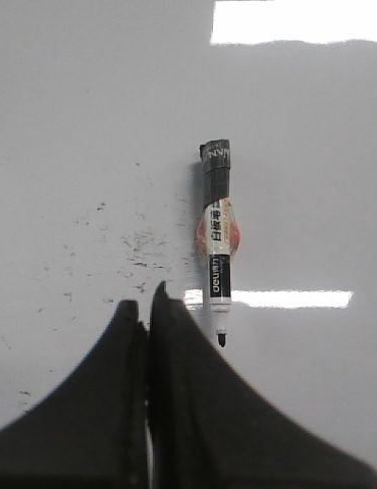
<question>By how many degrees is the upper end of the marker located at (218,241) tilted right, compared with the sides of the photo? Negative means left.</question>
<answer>-1</answer>
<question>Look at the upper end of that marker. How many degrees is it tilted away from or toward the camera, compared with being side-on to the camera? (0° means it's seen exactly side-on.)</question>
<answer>away from the camera by 11 degrees</answer>
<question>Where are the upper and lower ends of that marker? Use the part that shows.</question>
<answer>(216,140) and (220,345)</answer>
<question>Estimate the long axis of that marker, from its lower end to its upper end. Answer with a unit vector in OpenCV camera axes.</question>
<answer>[0.00, -0.98, 0.18]</answer>
